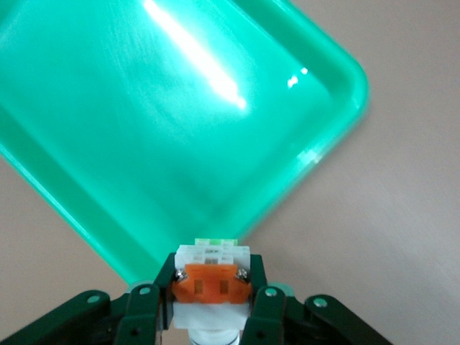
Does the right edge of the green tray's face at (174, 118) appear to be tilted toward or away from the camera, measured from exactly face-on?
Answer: Toward the camera.
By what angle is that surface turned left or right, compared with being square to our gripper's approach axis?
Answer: Left by 10 degrees.
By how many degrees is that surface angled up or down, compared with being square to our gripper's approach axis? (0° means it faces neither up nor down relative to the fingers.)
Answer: Down by 1 degree.
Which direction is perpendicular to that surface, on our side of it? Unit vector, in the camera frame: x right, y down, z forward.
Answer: [-0.18, 0.10, -0.98]
